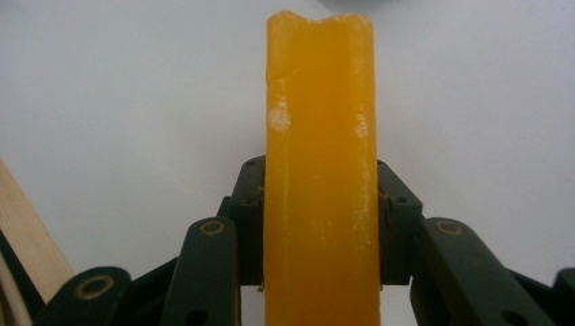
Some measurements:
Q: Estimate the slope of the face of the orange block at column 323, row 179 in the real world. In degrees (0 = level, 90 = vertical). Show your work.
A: Normal (right, down, forward): (-0.04, -0.09, -0.99)
Up: (0.02, -0.24, -0.97)
Result: 9°
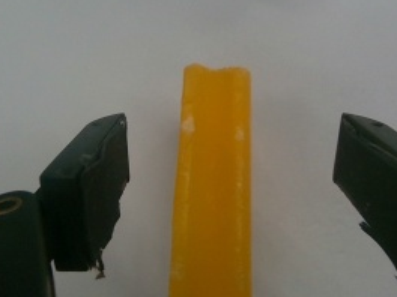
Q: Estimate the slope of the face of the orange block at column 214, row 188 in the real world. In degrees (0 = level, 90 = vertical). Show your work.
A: Normal (right, down, forward): (0.00, -0.24, -0.97)
Up: (-0.04, -0.24, -0.97)
Result: 3°
